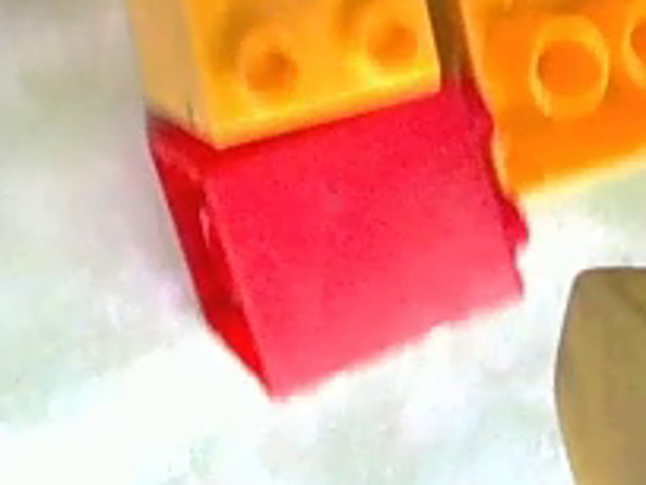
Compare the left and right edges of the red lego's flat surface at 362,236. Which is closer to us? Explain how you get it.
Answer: Normal (right, down, forward): [0.35, 0.25, -0.90]
Result: Left.
